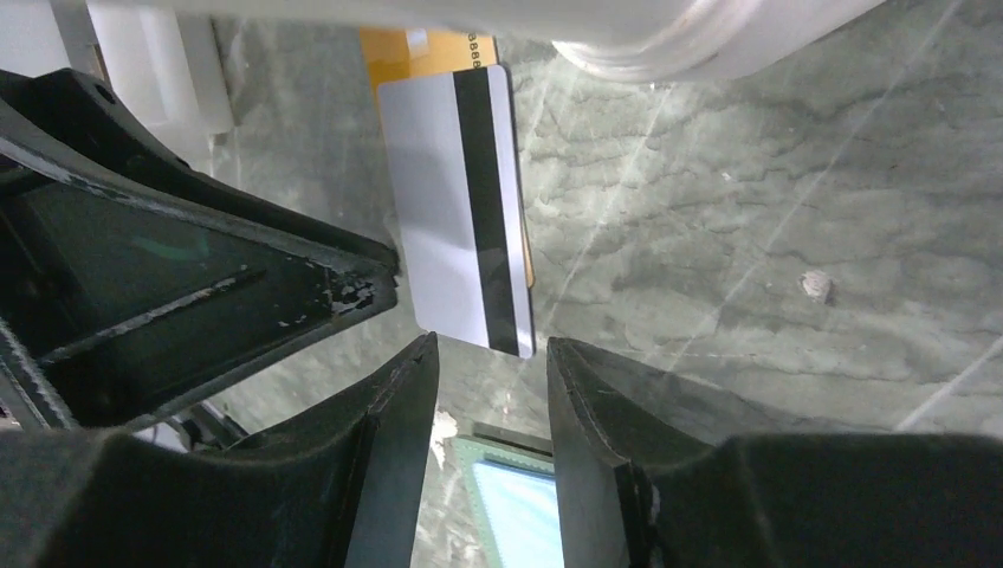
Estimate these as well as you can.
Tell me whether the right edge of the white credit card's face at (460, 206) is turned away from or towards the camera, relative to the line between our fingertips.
towards

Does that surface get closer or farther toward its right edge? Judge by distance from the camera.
closer

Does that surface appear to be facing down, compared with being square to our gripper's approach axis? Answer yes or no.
no

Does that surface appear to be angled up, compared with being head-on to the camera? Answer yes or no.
no

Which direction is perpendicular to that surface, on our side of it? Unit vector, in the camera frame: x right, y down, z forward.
x=-0.65, y=0.32, z=-0.69

